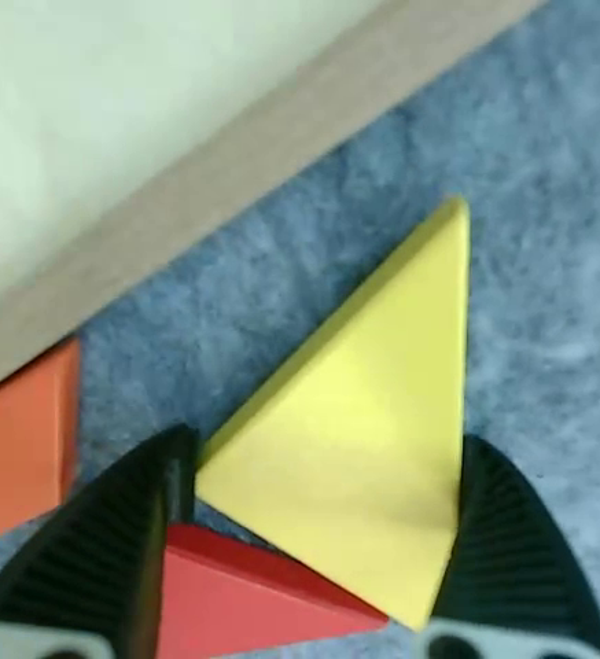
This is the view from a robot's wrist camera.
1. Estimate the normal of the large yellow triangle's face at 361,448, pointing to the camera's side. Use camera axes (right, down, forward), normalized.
[-0.05, 0.47, -0.88]
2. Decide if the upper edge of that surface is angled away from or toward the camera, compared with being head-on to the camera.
Toward the camera
